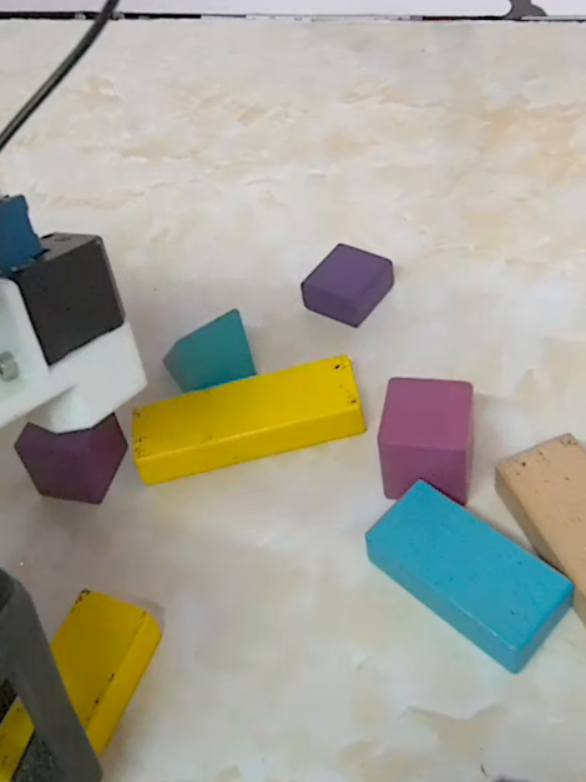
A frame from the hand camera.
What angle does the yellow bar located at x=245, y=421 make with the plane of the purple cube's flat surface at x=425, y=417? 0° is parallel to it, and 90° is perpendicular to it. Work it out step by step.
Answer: Ends: right x=359, y=391; left x=132, y=450
Axis, left to right (right, down, forward): x=0.97, y=-0.24, z=0.02
Other normal: x=-0.15, y=-0.69, z=-0.71
Result: 0 degrees
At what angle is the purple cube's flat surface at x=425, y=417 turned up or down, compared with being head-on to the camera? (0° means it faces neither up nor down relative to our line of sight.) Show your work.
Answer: Normal (right, down, forward): x=-0.15, y=-0.69, z=-0.71
Result: 42 degrees up
